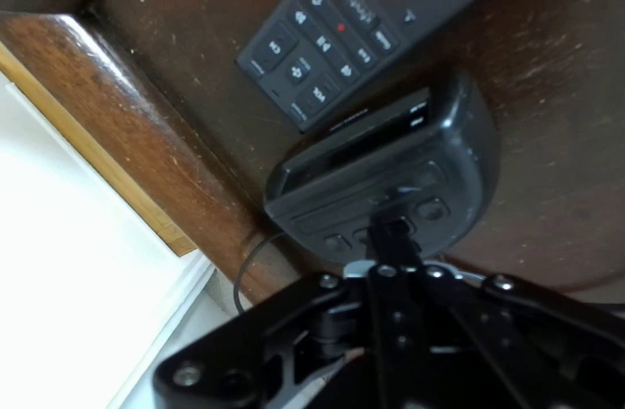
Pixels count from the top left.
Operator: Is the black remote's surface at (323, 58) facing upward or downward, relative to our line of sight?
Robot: Down.
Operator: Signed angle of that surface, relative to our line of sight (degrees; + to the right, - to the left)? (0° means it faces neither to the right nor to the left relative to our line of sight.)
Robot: -21
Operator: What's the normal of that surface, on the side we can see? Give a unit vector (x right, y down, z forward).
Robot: x=-0.36, y=0.62, z=-0.70
